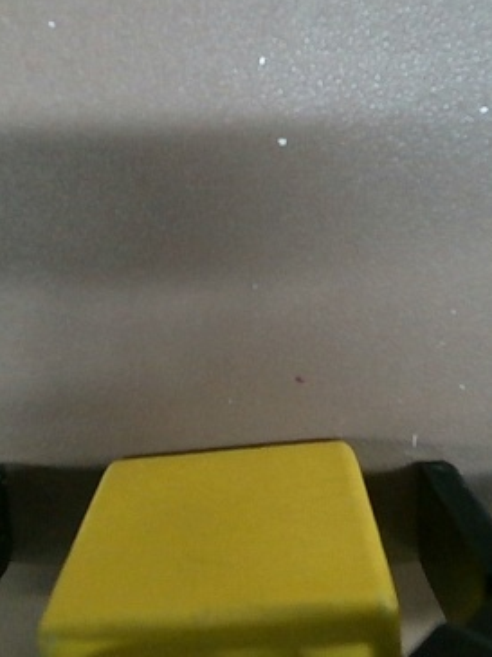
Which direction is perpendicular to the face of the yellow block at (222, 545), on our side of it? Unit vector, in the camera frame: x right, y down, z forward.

(-0.10, -0.94, -0.32)

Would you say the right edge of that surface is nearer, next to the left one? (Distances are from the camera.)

Yes

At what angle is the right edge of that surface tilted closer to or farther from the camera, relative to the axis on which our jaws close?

Closer by 5 degrees

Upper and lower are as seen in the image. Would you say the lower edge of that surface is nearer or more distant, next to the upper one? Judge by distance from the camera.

Nearer

